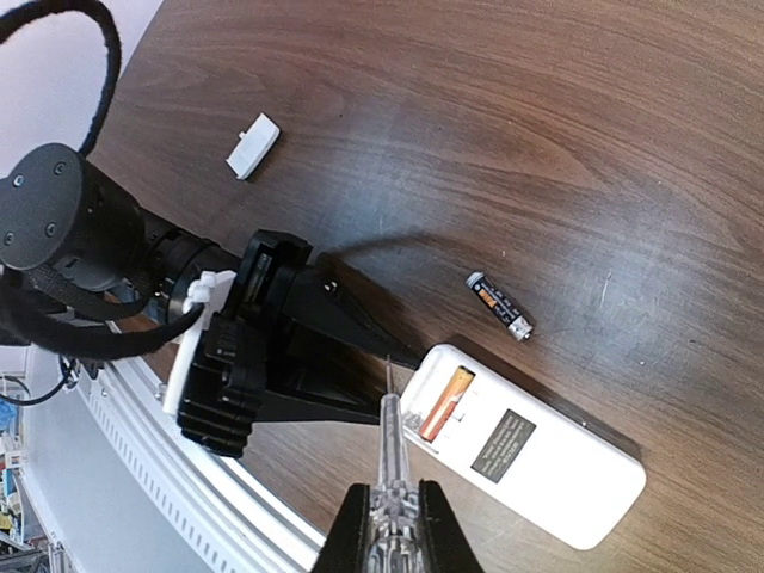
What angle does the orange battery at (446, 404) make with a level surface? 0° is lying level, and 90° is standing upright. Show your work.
Ends: upper (467, 369); lower (424, 439)
Axis, lower to upper (right, down, forward): x=0.47, y=-0.88, z=-0.10
Up: x=-0.43, y=-0.09, z=-0.90
Result: 2 deg
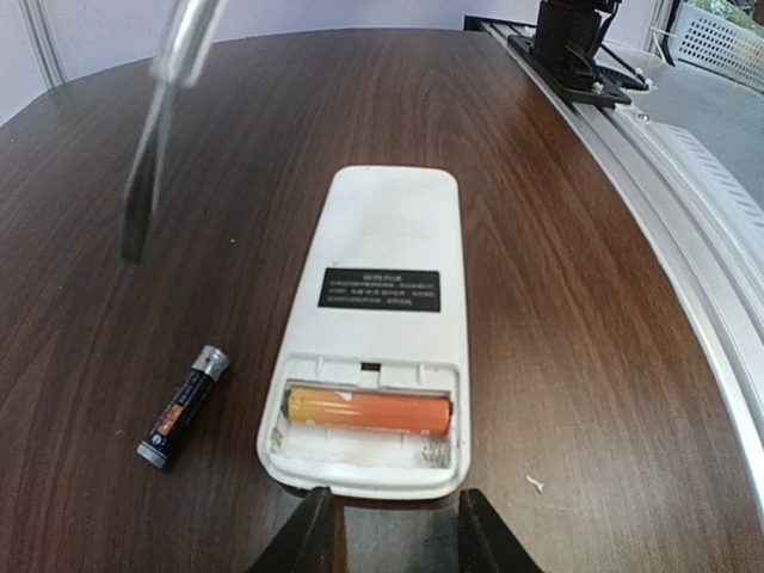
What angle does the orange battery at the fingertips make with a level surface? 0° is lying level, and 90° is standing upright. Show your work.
Ends: right (450, 418); left (286, 402)
Axis, left to right (right, down, forward): x=0.99, y=0.07, z=-0.09
Up: x=-0.02, y=-0.67, z=-0.75
Result: 0 deg
